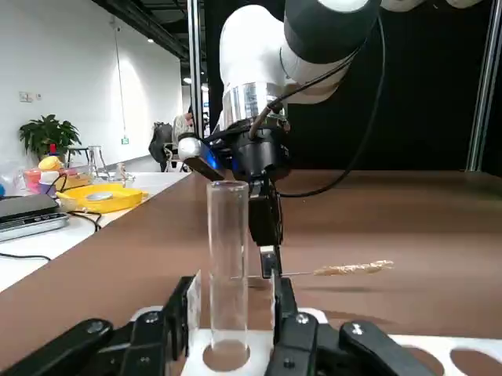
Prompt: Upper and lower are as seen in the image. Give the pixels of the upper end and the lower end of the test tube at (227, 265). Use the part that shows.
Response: (228, 181) and (227, 359)

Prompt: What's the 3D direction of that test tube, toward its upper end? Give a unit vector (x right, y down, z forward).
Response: [0.03, -0.97, -0.24]

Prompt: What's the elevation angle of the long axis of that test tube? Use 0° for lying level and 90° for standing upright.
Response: 87 deg

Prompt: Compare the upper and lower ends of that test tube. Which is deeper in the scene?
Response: Lower

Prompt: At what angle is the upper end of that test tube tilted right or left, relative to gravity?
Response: Right by 2 deg

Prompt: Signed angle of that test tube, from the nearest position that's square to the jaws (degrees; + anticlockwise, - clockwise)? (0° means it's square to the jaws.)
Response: -2

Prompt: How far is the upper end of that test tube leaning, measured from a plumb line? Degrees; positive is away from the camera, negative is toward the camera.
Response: -2

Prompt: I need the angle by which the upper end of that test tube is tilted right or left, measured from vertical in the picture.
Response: 0 deg

